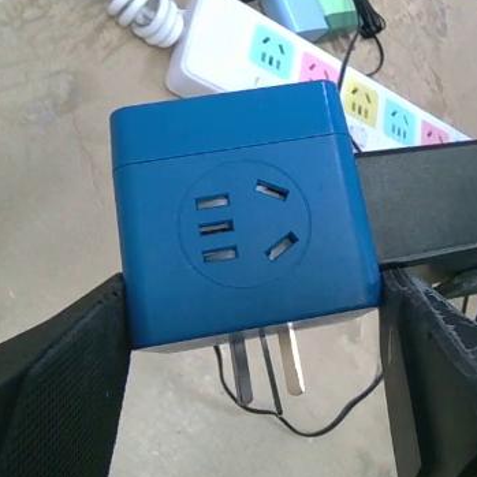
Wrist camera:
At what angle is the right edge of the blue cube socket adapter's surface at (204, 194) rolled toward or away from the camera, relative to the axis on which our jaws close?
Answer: 2 deg away
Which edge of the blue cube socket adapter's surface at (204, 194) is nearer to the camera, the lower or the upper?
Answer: lower
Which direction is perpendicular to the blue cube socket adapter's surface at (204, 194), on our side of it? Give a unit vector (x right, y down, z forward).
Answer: x=-0.05, y=-0.26, z=-0.96
